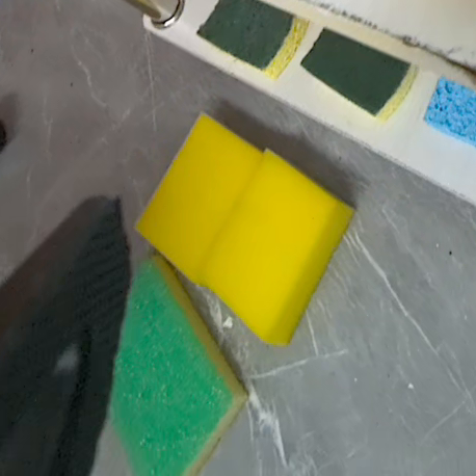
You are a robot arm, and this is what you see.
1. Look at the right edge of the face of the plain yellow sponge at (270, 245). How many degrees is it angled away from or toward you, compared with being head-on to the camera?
32° toward
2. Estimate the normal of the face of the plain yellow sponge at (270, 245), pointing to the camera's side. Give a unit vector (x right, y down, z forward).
[-0.56, -0.19, -0.81]
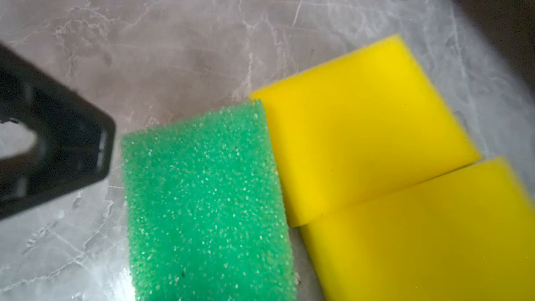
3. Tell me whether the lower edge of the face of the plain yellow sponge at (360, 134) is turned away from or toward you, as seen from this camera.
toward
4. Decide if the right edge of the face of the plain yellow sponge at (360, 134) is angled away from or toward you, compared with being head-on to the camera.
away
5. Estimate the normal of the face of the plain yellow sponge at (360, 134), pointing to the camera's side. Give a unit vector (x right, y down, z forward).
[0.07, -0.38, -0.92]
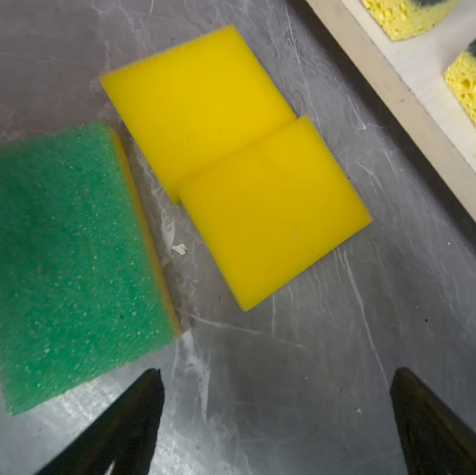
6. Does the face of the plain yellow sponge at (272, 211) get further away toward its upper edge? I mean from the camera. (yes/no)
yes
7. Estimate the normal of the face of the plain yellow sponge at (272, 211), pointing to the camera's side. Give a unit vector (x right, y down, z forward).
[0.01, -0.22, -0.98]
